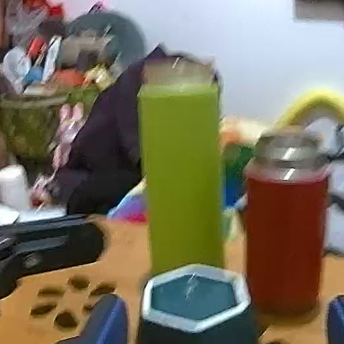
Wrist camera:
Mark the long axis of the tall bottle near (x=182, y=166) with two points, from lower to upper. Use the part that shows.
(x=187, y=273) and (x=178, y=59)
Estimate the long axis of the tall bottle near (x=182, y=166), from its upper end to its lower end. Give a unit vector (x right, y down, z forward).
[0.05, 0.96, 0.27]
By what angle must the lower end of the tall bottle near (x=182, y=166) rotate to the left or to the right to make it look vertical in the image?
Turn it 2 deg left.
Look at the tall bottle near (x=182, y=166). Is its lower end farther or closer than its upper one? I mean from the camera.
Farther.
